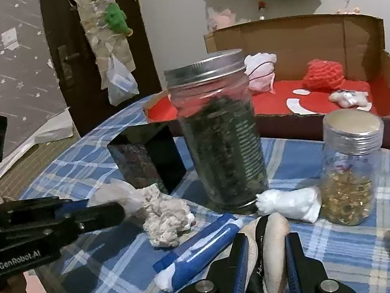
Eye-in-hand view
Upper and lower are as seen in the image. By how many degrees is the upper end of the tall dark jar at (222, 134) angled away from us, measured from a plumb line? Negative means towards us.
1

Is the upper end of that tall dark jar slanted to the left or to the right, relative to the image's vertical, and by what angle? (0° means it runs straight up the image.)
11 degrees to the left.

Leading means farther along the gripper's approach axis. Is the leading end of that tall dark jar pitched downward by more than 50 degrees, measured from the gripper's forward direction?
Yes.

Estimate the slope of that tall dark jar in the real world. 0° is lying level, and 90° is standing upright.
86 degrees.

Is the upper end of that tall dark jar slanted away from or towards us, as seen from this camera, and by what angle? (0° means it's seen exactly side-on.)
28 degrees towards us.

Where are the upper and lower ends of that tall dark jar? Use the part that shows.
(207, 53) and (239, 215)

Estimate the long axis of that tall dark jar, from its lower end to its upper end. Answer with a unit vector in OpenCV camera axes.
x=-0.25, y=-0.87, z=-0.43

